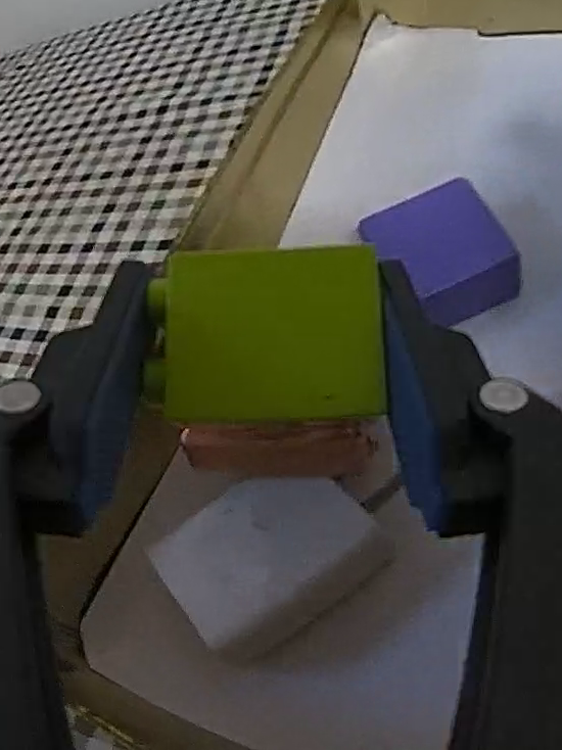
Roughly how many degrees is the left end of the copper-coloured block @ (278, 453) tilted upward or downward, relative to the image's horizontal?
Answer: 2° up
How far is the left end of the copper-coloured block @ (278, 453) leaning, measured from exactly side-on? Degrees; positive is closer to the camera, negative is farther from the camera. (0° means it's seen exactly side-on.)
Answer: -7
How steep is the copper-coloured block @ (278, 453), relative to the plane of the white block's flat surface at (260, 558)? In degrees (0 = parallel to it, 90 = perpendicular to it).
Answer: 16°
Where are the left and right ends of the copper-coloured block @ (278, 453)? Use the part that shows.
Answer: (180, 447) and (376, 454)
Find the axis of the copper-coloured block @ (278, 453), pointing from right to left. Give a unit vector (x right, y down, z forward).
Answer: (-0.99, -0.03, 0.11)
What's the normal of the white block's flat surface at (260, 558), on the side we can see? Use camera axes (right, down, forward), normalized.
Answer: (-0.36, -0.50, -0.79)
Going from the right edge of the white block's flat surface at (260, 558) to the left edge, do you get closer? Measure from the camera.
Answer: nope
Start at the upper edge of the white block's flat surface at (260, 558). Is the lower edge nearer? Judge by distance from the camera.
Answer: yep
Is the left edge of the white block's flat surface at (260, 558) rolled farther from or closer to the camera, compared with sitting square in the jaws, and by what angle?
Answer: 23° farther
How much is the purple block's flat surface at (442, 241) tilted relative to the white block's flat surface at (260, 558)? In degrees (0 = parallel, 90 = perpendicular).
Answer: 6°
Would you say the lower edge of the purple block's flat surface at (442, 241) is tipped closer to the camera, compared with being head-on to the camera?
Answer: yep
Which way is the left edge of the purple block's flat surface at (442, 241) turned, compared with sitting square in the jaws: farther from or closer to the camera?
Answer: farther
